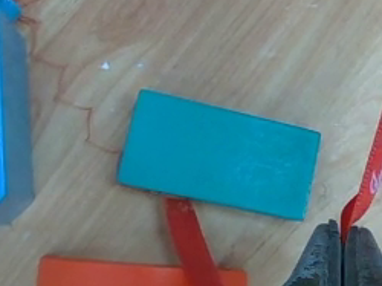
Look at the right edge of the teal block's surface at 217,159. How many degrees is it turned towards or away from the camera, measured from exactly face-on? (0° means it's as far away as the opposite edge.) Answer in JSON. {"direction": "away", "degrees": 2}
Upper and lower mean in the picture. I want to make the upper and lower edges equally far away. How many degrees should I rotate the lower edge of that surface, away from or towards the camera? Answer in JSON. {"turn": "away", "degrees": 4}
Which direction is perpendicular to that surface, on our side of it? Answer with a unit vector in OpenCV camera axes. (0.00, -0.10, -1.00)
